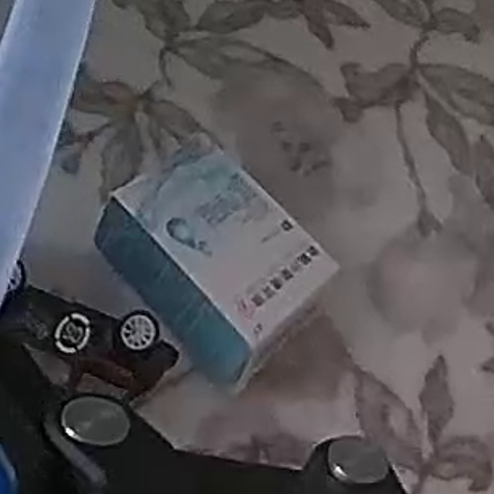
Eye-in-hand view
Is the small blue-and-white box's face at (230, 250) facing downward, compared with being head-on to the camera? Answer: No.
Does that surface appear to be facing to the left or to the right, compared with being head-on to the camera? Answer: Right.
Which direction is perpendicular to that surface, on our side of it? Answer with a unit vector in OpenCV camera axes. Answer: [0.33, -0.56, -0.76]
